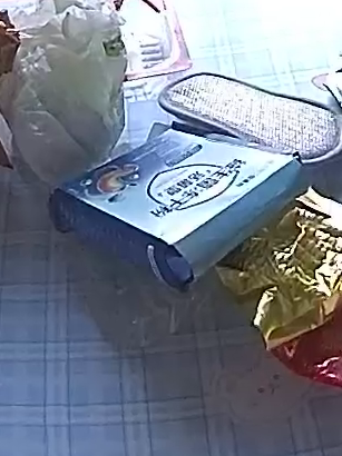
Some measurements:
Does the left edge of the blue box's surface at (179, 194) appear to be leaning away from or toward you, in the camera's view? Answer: Away.
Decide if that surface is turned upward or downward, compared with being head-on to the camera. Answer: Up.
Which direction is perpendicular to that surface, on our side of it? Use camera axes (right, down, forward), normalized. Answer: [-0.24, -0.82, -0.52]
